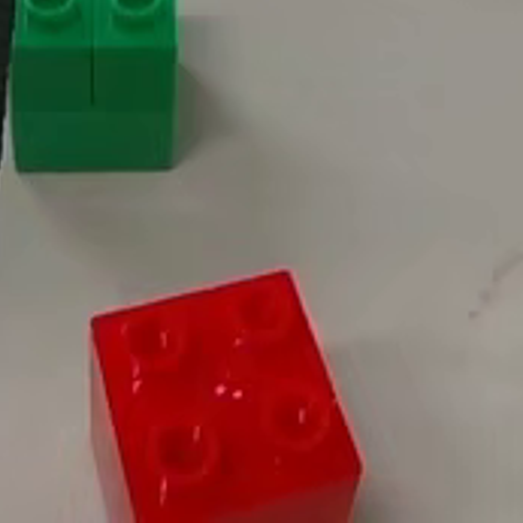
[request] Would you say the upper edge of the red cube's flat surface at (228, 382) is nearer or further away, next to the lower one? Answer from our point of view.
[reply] further away
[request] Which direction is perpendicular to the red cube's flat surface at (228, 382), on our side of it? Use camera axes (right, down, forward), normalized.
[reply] [0.05, -0.47, -0.88]
